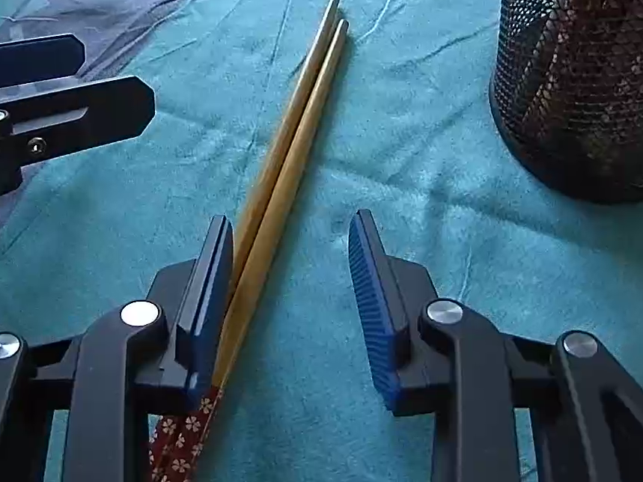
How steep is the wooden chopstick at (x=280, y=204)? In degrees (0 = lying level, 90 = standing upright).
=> 1 degree
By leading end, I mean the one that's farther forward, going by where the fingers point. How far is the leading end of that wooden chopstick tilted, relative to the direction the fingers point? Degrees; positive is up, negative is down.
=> 40
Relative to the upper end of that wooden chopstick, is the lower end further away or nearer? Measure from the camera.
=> nearer
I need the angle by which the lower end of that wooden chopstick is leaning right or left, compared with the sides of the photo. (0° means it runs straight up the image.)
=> left by 20 degrees
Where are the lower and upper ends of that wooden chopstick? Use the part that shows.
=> (x=212, y=385) and (x=345, y=20)
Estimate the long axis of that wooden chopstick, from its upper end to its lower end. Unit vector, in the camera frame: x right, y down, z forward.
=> [-0.27, 0.90, -0.34]
